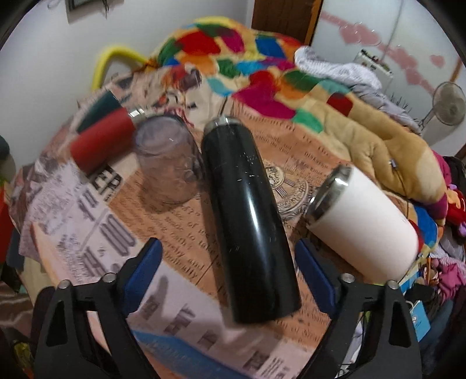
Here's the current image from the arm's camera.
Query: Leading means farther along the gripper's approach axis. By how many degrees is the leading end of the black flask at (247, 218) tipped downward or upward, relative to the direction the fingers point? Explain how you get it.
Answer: Ends: upper (221, 116); lower (269, 320)
Axis, lower to upper (right, down, forward): [-0.20, -0.88, 0.42]
Fingers: [-0.03, -0.24, 0.97]
Result: Up by 50°.
